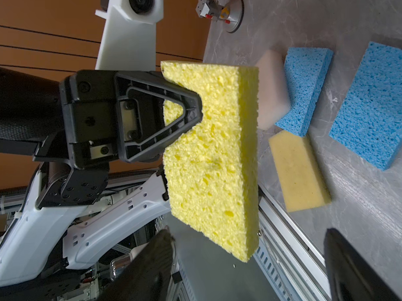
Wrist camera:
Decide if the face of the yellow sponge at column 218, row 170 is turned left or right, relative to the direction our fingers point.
left

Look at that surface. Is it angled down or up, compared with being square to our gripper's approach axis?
up

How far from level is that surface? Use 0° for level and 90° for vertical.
21 degrees

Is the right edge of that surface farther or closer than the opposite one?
closer

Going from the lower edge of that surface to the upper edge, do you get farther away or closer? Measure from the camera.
closer

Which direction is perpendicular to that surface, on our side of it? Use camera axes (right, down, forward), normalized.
x=-0.71, y=0.35, z=-0.62

